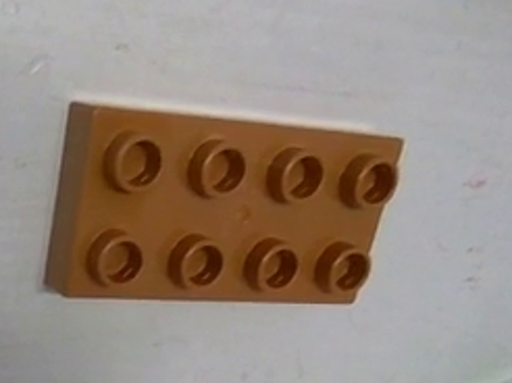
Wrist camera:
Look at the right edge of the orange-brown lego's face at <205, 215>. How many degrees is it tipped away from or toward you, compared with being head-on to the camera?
33 deg away from me.
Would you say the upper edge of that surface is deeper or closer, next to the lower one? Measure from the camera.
Closer.
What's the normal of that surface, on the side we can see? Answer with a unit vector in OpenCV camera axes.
x=0.57, y=0.21, z=-0.80
